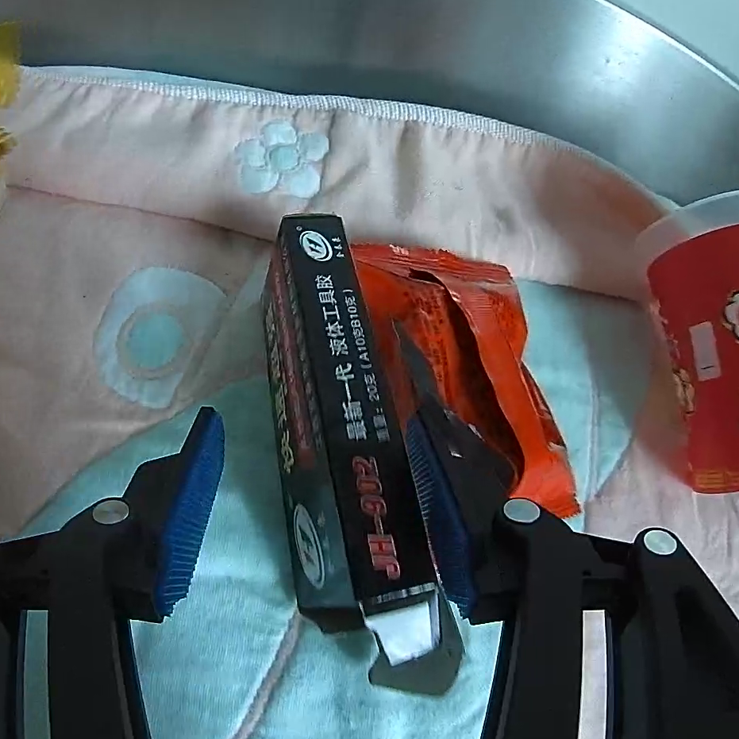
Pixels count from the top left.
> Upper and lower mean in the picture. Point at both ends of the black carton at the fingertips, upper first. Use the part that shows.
(303, 214) and (371, 636)
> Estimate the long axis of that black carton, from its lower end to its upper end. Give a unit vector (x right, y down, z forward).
(-0.18, -0.91, 0.38)
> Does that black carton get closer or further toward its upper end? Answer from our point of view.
further
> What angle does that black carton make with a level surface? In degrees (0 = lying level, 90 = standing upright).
1 degree
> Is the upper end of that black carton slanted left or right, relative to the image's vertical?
left
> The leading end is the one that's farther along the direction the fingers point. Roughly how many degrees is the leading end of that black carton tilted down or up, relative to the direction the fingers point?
up by 43 degrees
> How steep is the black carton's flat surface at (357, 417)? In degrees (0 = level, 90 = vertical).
3 degrees
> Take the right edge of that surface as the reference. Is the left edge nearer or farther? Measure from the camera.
nearer
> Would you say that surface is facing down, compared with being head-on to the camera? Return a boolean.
false
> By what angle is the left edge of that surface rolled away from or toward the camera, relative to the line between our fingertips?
toward by 7 degrees
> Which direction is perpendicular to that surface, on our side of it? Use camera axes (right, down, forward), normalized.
(0.22, -0.45, -0.86)
